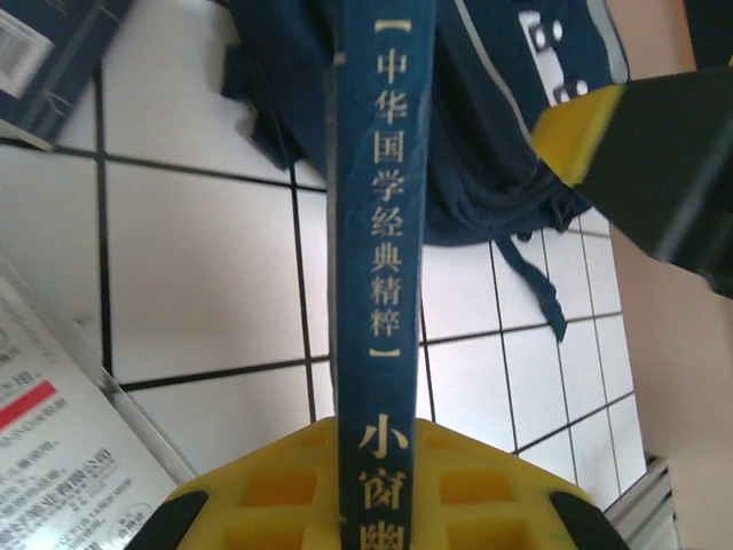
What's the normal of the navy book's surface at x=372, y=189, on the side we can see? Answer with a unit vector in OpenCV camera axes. [-0.01, 0.19, -0.98]
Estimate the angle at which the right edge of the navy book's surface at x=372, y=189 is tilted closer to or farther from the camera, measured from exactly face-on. 0 degrees
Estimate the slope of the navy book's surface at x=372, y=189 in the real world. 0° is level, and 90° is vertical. 47 degrees
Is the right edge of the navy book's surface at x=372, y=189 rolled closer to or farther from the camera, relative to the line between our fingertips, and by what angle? 0 degrees
